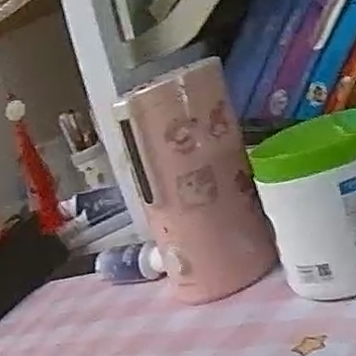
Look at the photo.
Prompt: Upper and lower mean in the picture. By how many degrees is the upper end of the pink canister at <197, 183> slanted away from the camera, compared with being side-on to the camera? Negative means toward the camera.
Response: -11

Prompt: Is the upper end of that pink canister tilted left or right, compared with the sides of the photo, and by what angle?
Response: 18 degrees left

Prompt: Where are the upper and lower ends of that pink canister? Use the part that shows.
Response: <164, 74> and <236, 291>

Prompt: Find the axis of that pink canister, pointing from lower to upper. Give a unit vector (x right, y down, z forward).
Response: x=-0.37, y=-0.91, z=-0.17

